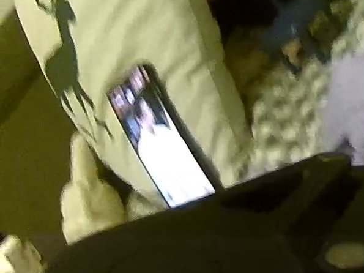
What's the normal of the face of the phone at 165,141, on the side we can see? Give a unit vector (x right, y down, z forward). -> [-0.58, 0.27, -0.77]
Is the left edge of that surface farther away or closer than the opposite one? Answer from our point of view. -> Farther away.
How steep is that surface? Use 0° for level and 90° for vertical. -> 63°.
